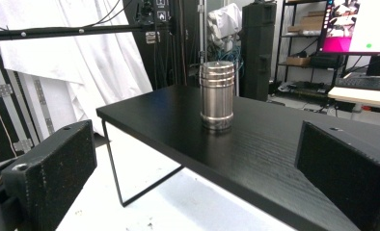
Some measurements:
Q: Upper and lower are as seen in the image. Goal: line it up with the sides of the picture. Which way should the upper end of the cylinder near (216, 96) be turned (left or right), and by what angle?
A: turn it 1 degree right
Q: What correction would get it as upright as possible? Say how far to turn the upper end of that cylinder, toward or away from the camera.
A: turn it 1 degree toward the camera
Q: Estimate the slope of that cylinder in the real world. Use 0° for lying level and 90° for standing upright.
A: 88 degrees
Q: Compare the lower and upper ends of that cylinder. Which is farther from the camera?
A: the lower end
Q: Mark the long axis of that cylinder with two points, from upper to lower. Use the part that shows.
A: (216, 61) and (217, 130)
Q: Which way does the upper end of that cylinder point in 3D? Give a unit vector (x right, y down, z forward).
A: x=-0.06, y=-0.92, z=-0.38
